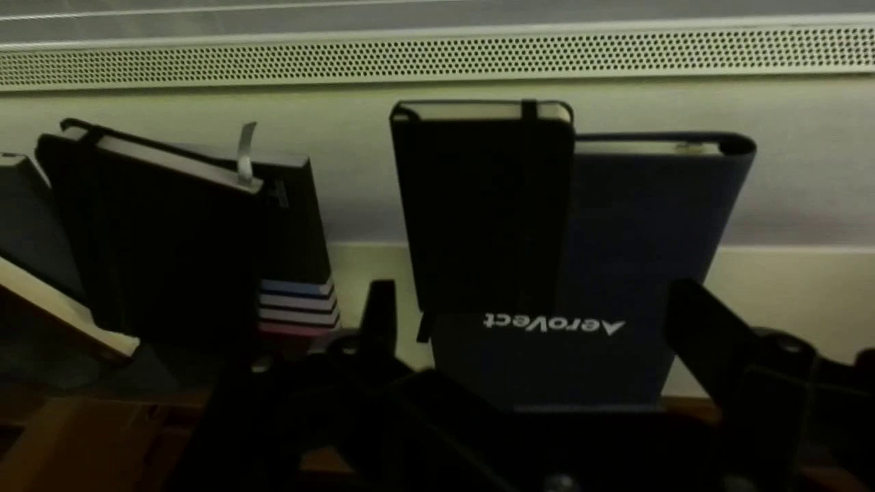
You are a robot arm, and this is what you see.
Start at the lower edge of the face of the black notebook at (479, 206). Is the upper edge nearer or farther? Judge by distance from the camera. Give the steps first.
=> Normal (right, down, forward): x=-0.13, y=0.67, z=-0.73
Result: Nearer.
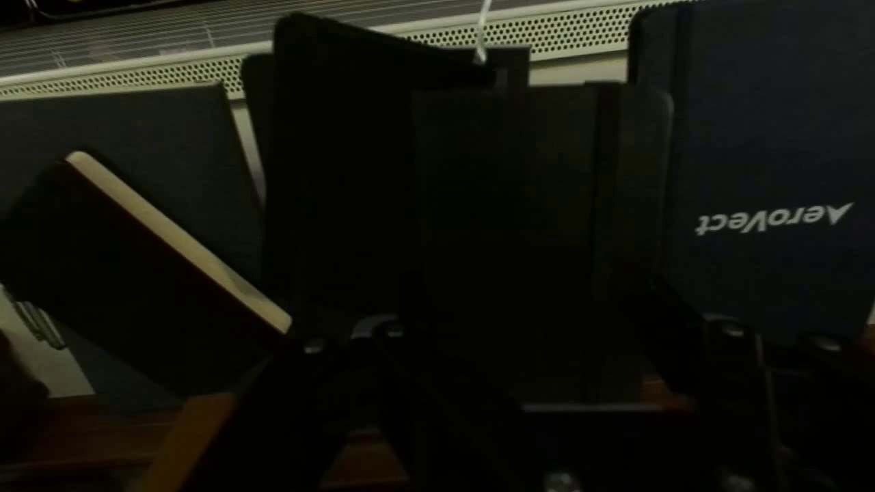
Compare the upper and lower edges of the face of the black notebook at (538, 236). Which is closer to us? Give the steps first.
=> Normal (right, down, forward): x=-0.06, y=0.38, z=-0.92
Result: Upper.
